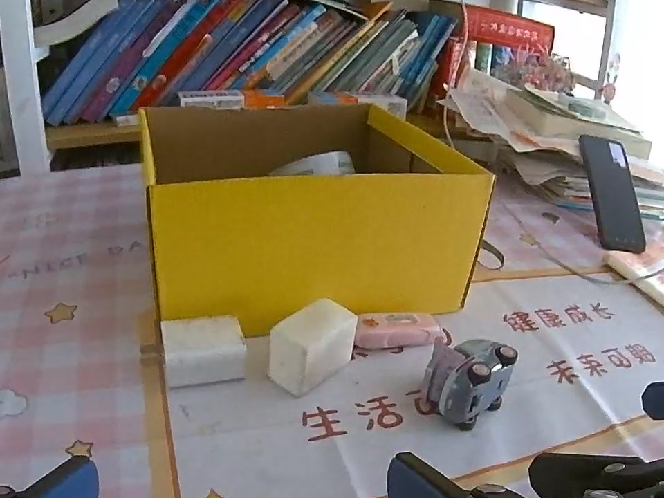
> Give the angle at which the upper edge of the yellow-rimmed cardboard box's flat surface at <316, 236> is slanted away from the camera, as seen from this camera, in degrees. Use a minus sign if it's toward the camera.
-29
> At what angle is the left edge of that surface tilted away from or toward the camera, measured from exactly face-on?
21° toward.
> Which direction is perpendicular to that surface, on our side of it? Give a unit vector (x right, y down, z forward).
[0.34, 0.48, -0.81]
